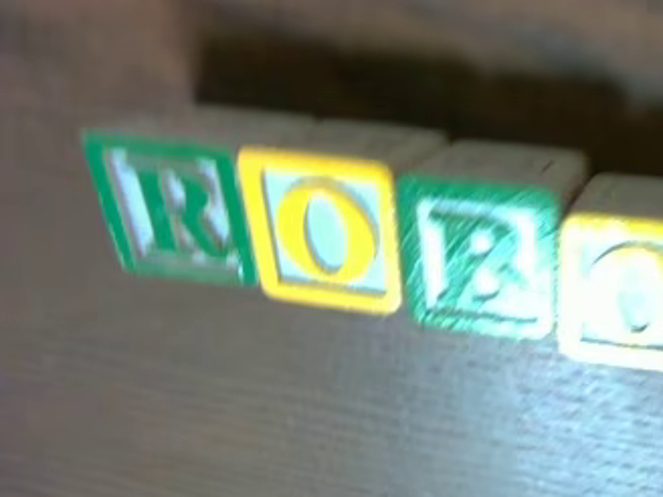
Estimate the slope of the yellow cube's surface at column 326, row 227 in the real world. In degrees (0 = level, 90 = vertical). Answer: 0°.
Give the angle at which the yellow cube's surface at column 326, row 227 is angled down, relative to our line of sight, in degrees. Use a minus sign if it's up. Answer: 21
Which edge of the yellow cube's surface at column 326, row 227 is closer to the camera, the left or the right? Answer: Right.
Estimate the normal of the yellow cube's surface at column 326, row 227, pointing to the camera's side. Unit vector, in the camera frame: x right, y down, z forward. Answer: [-0.49, 0.34, -0.81]
